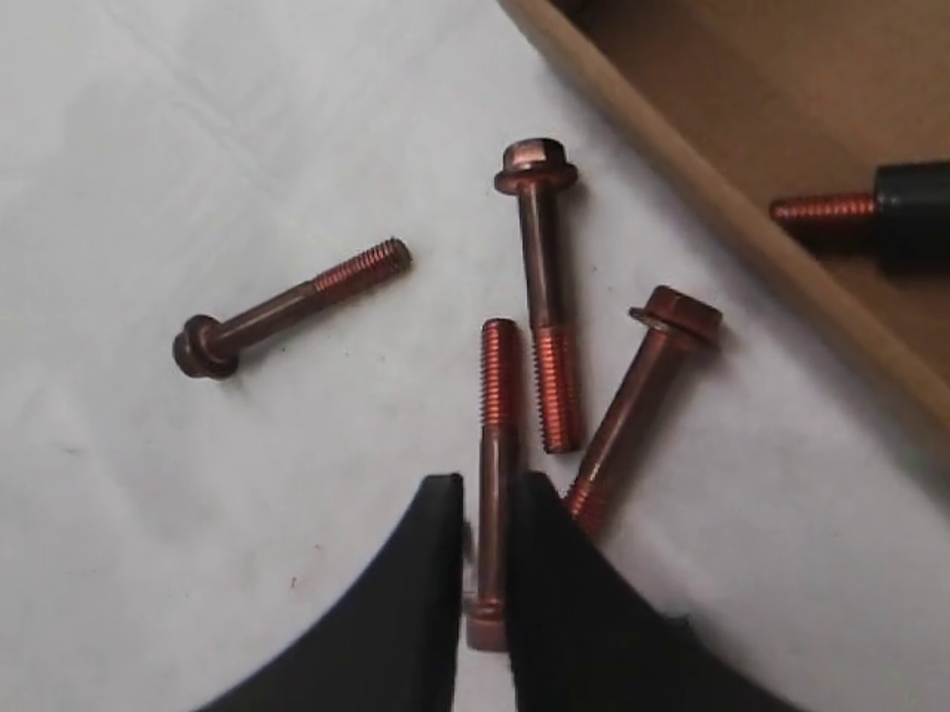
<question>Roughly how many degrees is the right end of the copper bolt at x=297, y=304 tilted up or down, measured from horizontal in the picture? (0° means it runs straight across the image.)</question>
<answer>Up by 26°</answer>
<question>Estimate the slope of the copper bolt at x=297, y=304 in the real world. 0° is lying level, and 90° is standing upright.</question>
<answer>2°</answer>
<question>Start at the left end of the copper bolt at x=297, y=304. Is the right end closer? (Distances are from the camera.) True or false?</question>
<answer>True</answer>
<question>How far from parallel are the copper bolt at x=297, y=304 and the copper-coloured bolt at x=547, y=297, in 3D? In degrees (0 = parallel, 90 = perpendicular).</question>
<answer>74°</answer>
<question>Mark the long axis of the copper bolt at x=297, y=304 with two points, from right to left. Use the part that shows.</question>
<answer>x=408, y=249 and x=177, y=363</answer>
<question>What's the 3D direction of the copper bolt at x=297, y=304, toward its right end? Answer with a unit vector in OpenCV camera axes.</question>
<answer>(0.87, -0.38, -0.32)</answer>
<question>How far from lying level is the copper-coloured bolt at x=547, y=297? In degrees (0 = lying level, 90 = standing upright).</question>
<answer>5°</answer>
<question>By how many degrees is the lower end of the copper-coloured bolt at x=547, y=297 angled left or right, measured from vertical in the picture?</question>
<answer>Right by 6°</answer>
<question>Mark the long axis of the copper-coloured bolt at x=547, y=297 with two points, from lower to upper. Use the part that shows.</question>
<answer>x=564, y=452 and x=530, y=139</answer>
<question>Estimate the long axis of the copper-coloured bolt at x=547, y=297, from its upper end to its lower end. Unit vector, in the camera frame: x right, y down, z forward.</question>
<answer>(0.10, 0.99, -0.06)</answer>
